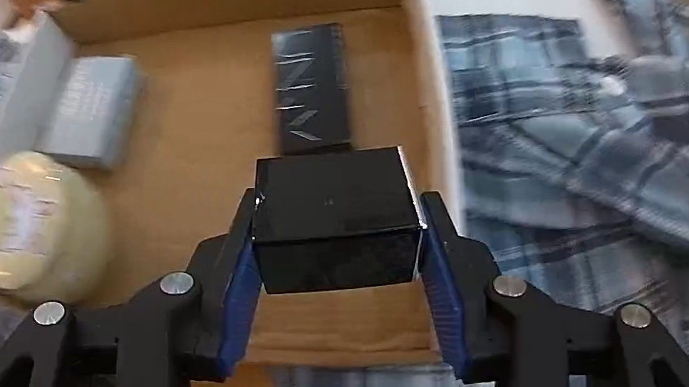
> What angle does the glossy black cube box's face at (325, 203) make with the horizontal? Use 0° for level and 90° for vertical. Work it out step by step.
Normal (right, down, forward): [-0.06, -0.67, -0.74]
Up: [-0.11, -0.33, -0.94]
Result: 23 deg
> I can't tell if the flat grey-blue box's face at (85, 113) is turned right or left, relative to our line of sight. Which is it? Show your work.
Normal (right, down, forward): [-0.09, -0.31, -0.95]
Result: Left
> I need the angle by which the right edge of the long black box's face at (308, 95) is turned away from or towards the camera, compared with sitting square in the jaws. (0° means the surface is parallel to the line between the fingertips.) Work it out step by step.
Normal (right, down, forward): [-0.14, -0.29, -0.95]
Line between the fingertips: [1.00, 0.00, 0.02]
Result: 9 deg towards
